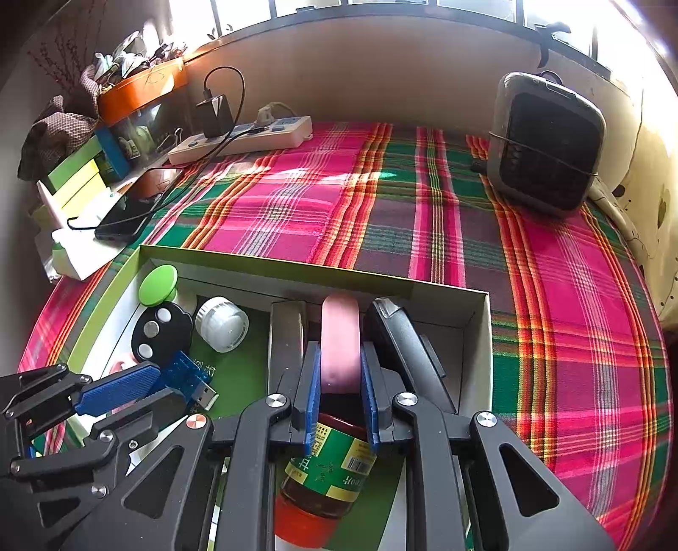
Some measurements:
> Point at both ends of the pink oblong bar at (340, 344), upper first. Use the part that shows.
(340, 293) and (341, 394)
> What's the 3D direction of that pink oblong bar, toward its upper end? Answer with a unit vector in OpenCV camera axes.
x=-0.01, y=-0.84, z=0.54
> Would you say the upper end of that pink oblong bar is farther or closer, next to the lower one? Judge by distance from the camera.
farther
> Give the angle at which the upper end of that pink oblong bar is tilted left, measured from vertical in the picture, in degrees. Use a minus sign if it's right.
1
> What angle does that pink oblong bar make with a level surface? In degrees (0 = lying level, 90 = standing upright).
7 degrees
